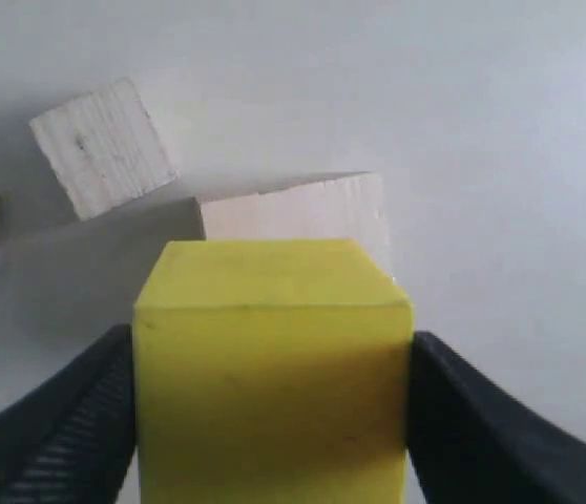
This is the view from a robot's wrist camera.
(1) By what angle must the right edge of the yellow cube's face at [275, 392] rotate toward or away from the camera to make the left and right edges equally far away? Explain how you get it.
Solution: Normal (right, down, forward): x=0.10, y=0.22, z=-0.97
Result: turn it 5 degrees toward the camera
